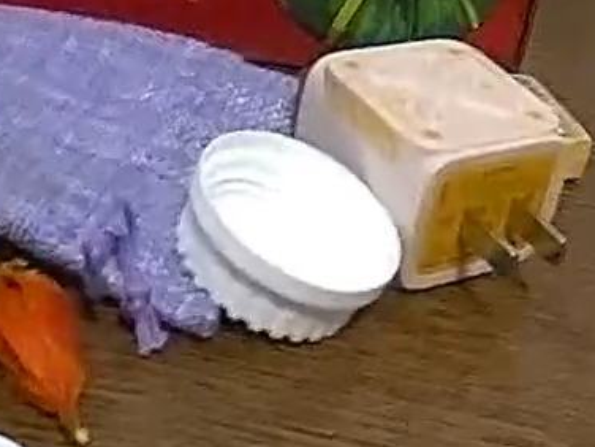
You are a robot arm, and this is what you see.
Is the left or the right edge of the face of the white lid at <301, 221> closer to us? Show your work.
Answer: Normal (right, down, forward): [0.37, -0.68, -0.63]
Result: The left edge.
